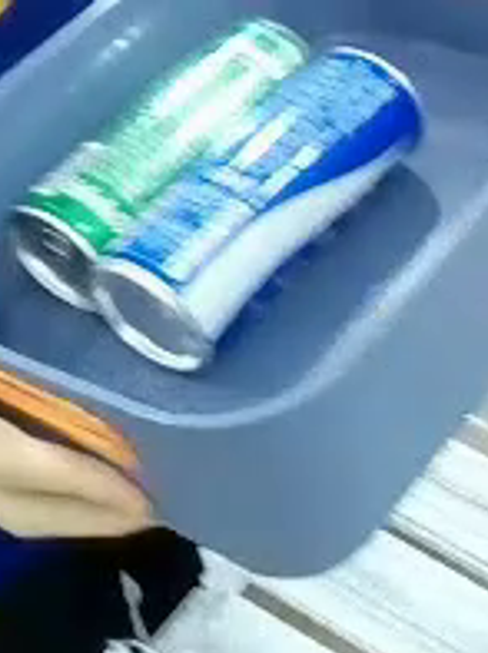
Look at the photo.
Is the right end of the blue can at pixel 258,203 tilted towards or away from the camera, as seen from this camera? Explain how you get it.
Ends: right 398,73; left 122,339
Axis, left to right (right, down, forward): [0.62, -0.67, 0.41]
Result: away from the camera
